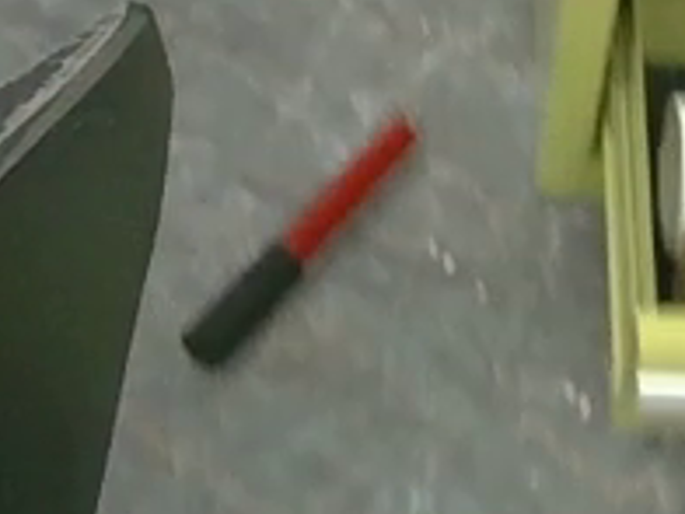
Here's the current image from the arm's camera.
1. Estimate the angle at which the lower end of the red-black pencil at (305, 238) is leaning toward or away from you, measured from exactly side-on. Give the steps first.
Ends: lower (195, 360); upper (409, 122)
Axis, upper to lower (right, down, forward): x=-0.57, y=0.65, z=-0.51
Result: Toward me by 30°.
